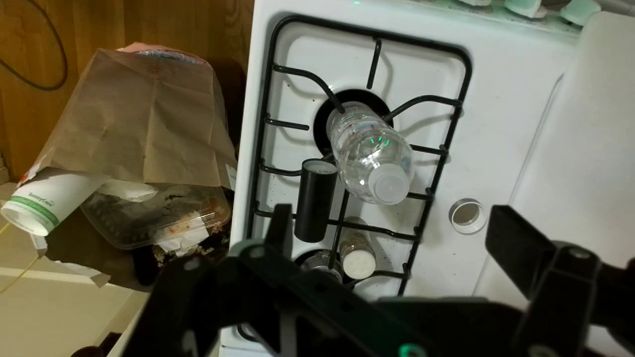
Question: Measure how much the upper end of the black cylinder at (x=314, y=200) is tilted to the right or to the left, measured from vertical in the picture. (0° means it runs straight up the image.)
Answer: right by 7 degrees

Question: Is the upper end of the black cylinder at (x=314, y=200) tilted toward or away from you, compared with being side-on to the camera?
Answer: toward

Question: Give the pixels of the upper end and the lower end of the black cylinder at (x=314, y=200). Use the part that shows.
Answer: (x=320, y=159) and (x=309, y=242)

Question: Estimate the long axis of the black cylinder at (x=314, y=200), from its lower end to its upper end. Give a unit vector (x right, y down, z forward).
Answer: x=0.12, y=-0.90, z=-0.43

